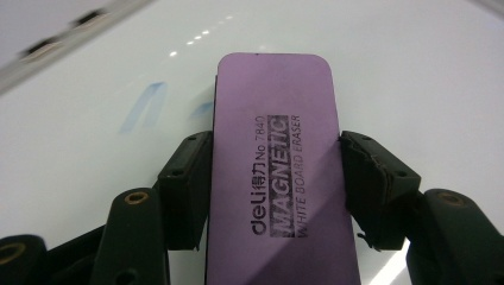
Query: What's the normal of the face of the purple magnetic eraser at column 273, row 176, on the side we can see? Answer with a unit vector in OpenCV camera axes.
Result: [0.03, -0.39, -0.92]
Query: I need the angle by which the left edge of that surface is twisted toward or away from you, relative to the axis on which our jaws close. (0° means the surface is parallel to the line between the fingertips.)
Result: Toward by 2 deg
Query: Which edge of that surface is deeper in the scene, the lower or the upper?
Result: Upper
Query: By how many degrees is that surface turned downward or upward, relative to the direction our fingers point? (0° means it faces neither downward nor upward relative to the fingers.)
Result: Up by 41 deg
